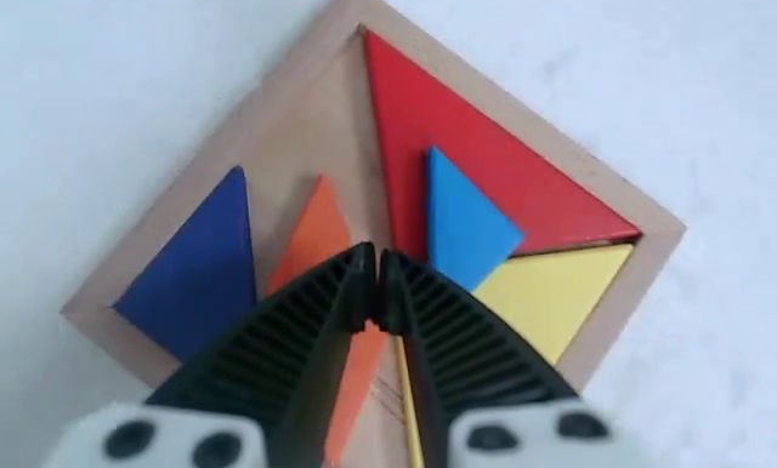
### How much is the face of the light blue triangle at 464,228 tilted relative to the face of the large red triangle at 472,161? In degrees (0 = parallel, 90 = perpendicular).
4°

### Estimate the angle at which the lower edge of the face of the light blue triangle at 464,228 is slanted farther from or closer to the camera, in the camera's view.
closer by 5°

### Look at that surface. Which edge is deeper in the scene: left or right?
right

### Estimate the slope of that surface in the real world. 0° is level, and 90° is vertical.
4°

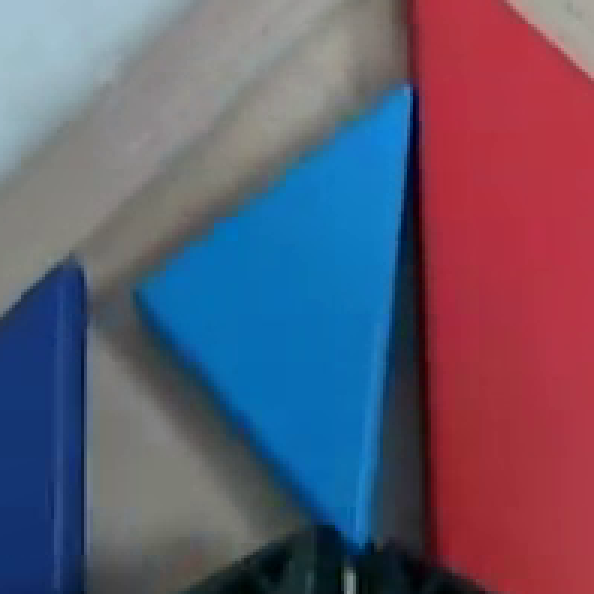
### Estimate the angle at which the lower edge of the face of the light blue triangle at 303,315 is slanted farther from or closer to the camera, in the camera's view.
closer by 11°

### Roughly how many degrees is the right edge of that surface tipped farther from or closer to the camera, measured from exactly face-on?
closer by 3°

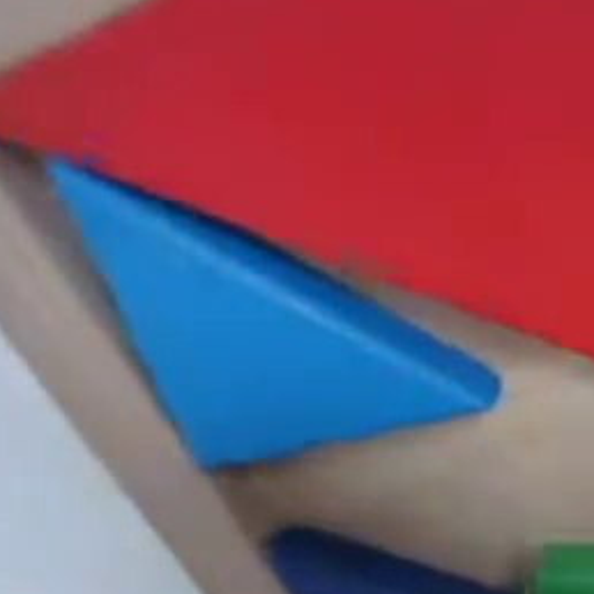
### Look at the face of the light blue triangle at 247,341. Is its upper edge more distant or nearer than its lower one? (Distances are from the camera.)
nearer

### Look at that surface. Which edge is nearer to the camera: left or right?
right

